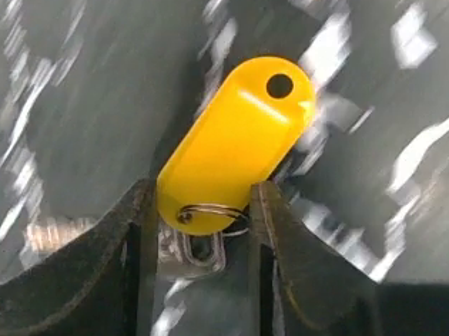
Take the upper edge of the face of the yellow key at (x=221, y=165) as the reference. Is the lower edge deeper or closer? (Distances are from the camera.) deeper
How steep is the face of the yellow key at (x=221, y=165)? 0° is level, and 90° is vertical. 8°
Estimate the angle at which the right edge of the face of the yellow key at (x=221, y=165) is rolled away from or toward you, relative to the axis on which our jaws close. 5° toward me
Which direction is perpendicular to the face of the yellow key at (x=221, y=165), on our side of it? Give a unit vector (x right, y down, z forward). (-0.09, 0.49, -0.86)
